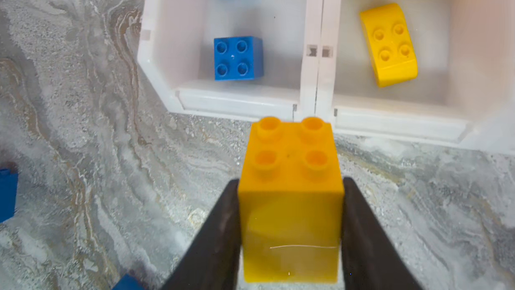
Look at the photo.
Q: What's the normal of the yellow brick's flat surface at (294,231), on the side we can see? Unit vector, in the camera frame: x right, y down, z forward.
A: (-0.07, 0.53, -0.85)
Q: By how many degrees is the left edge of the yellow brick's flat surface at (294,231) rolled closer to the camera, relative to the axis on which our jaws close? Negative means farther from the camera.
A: 1
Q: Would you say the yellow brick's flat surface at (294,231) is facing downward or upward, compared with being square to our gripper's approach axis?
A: up
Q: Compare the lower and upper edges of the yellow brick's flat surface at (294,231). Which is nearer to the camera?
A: upper
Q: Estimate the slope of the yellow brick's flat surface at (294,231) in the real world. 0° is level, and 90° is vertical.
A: 18 degrees
